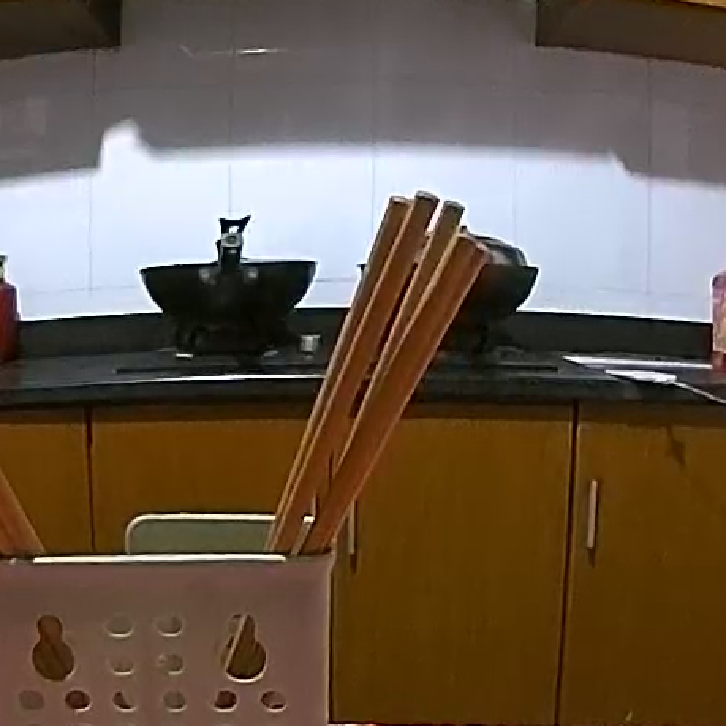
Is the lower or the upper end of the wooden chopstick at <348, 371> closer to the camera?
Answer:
upper
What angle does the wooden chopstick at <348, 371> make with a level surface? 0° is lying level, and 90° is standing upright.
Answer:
66 degrees
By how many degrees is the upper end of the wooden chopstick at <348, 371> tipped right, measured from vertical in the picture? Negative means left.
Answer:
21
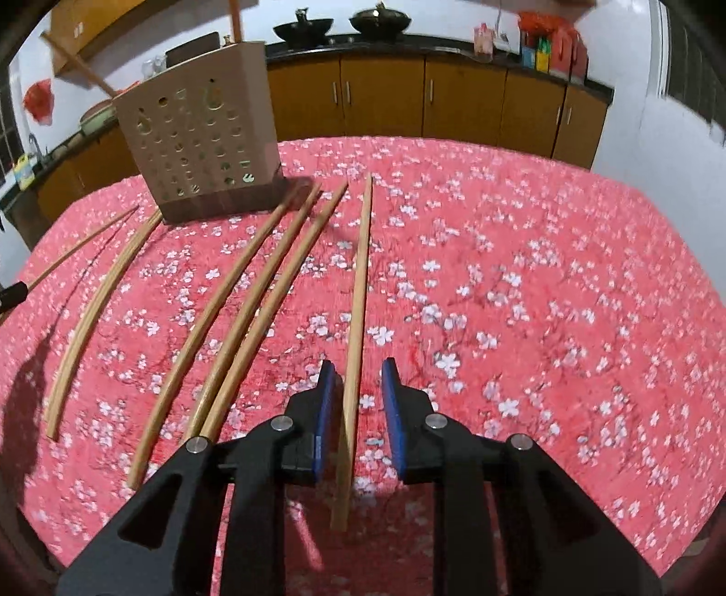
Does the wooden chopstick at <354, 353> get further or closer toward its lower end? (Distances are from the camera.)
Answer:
closer
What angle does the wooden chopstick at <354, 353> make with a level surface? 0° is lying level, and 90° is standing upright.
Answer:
0 degrees
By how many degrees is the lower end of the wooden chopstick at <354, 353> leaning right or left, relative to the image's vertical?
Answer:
5 degrees left
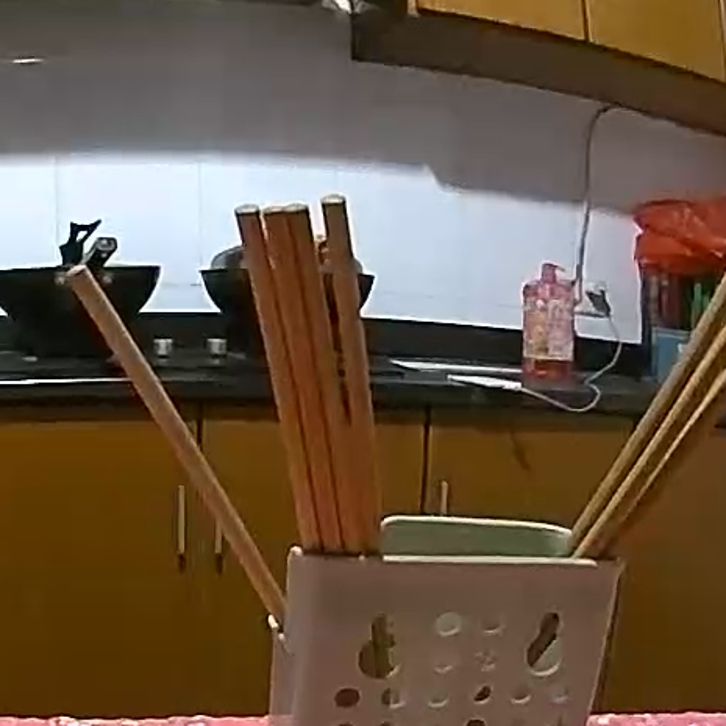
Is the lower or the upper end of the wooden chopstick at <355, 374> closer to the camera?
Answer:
upper
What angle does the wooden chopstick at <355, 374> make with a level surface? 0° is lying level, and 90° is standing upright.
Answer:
63 degrees
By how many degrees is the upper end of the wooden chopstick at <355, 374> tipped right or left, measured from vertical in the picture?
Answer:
7 degrees left
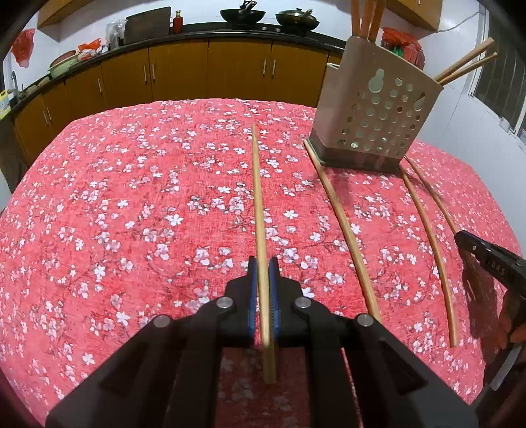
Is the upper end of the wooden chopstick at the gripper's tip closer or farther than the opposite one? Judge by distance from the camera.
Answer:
farther
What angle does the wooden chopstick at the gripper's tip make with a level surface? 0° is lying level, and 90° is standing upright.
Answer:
6 degrees
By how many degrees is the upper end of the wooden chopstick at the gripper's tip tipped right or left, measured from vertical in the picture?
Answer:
4 degrees left
